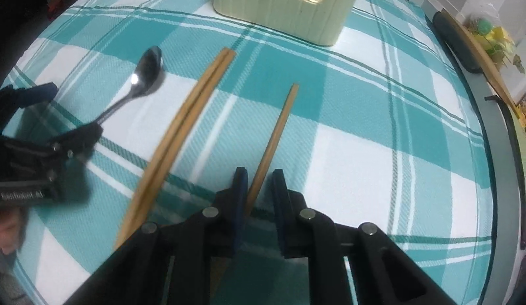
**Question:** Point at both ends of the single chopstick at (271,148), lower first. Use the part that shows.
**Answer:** (244,213) and (296,83)

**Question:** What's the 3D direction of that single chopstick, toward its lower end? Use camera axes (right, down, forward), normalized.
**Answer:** (-0.35, 0.85, -0.39)

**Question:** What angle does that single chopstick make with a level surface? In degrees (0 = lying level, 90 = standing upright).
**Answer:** 0°.

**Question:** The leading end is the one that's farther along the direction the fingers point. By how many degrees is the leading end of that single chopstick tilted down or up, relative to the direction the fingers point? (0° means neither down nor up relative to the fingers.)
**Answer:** 42° up.

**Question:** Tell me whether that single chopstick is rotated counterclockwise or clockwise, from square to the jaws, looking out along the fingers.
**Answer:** Clockwise.

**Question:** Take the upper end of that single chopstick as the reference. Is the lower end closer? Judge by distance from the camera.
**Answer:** Yes.

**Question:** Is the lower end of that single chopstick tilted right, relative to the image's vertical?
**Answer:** No.

